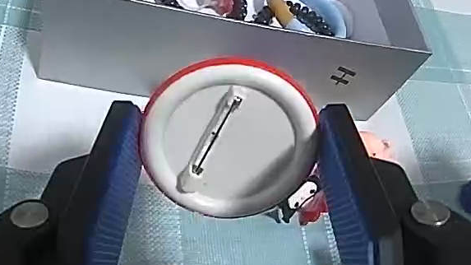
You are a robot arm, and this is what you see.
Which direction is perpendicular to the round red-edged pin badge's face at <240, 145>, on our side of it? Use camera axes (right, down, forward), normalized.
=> (0.09, 0.32, -0.94)
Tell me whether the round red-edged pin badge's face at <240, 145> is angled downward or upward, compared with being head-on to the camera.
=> Downward.
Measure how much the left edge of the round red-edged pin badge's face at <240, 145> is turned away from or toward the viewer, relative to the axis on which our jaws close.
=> 3 degrees toward the viewer.
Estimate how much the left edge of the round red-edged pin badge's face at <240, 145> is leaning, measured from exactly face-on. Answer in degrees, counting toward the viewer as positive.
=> 6
